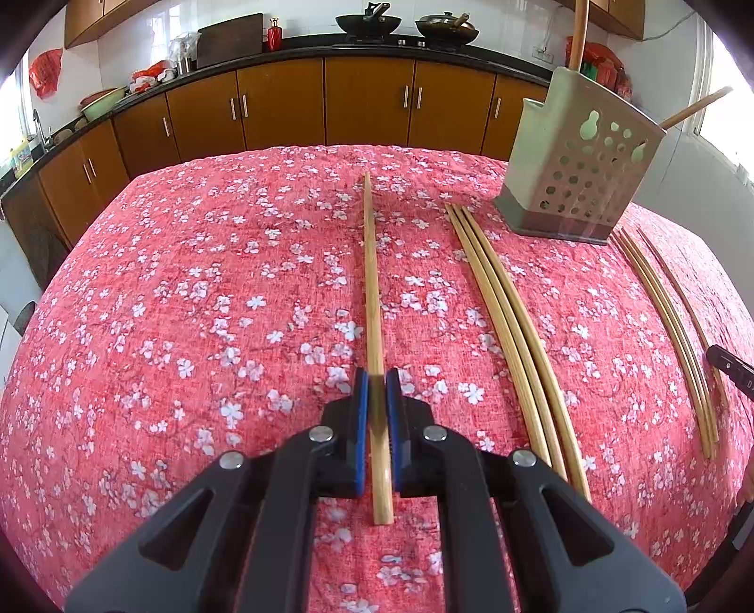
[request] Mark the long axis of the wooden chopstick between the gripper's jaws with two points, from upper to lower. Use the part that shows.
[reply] (366, 171) and (384, 524)
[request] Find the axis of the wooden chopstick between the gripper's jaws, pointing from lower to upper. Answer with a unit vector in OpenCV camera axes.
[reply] [-0.05, -0.79, 0.62]
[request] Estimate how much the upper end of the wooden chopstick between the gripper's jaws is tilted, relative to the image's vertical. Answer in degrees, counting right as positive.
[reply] -3
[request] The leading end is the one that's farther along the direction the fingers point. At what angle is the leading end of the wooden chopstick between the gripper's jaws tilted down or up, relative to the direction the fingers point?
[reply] Up by 37 deg.
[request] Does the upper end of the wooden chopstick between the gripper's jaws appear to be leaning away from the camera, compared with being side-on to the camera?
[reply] Yep.
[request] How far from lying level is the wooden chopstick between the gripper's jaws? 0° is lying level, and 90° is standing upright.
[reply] 0 deg.
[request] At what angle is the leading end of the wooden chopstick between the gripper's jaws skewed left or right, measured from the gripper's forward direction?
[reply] Left by 3 deg.
